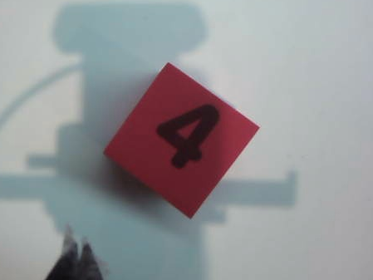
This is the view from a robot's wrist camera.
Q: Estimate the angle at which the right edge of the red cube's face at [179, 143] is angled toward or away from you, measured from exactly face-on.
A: Away by 6 degrees
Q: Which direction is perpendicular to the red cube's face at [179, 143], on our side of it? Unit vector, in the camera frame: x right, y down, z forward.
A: (0.12, 0.07, -0.99)
